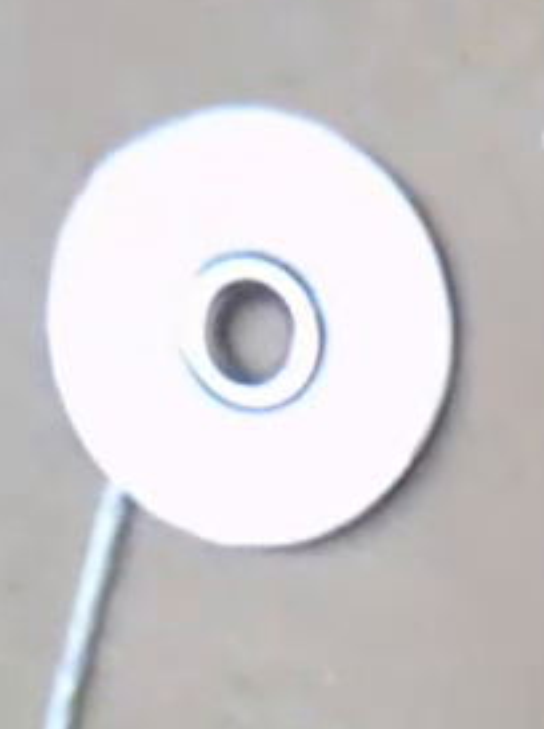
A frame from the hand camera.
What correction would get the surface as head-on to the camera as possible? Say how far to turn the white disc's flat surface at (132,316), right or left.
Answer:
turn it 21° right
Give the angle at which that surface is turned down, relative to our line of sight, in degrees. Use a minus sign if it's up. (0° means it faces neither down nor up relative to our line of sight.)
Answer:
-7
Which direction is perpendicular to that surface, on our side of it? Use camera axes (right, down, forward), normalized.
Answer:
x=-0.29, y=-0.09, z=-0.95
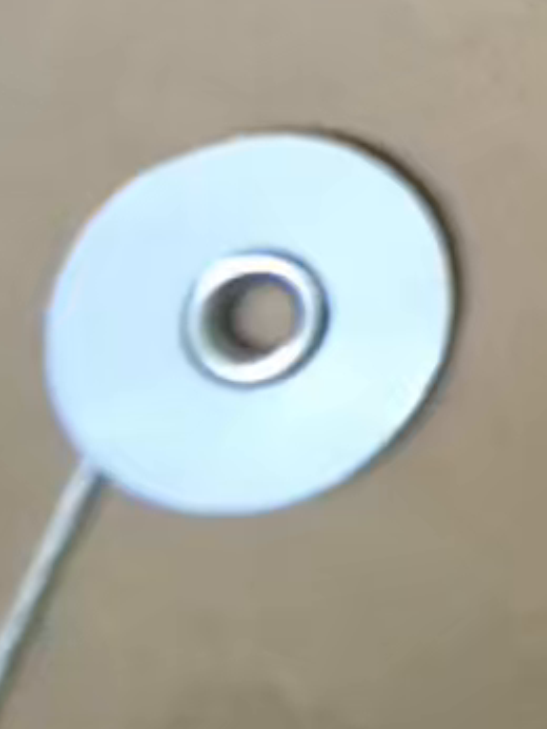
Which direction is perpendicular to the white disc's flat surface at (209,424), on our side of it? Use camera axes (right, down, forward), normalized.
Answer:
x=-0.31, y=0.35, z=-0.88
